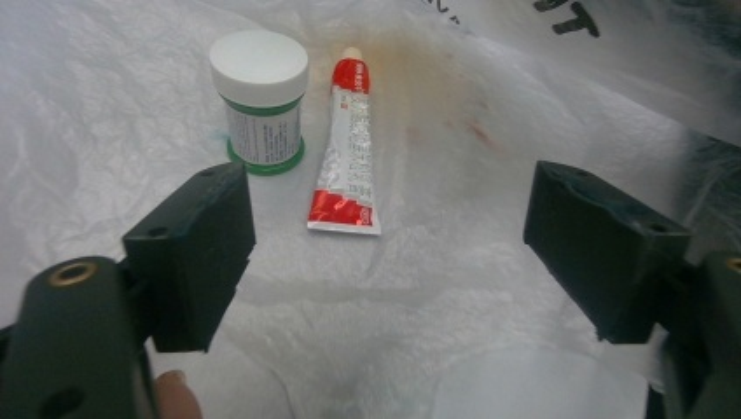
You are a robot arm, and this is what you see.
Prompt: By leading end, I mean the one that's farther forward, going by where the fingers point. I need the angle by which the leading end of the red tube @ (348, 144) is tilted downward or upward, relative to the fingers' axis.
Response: upward by 41°

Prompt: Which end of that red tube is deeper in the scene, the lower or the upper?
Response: the upper end

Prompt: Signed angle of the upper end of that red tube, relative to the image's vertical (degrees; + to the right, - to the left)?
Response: 4

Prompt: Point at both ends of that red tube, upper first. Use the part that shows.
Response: (355, 49) and (342, 232)

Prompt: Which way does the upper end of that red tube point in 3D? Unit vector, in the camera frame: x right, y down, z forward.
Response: x=0.03, y=-0.85, z=0.52

